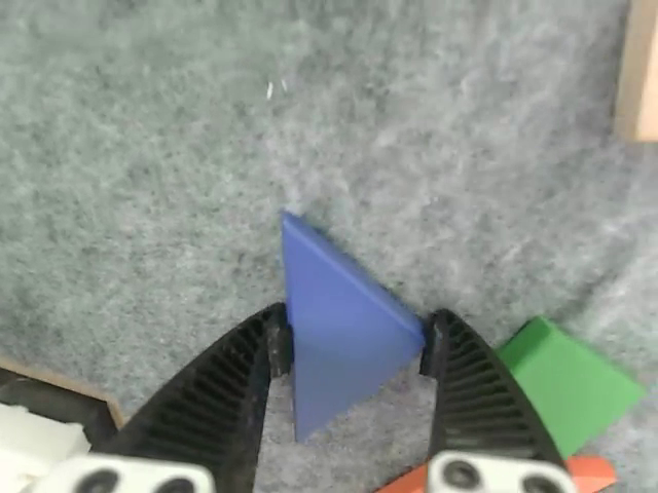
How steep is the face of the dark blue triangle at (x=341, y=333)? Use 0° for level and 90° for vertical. 1°
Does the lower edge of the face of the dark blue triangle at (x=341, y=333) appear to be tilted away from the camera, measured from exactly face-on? yes
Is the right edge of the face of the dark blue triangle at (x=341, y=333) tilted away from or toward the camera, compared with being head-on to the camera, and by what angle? away by 2°
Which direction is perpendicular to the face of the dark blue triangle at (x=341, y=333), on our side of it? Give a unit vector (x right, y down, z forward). (0.00, 0.45, -0.89)
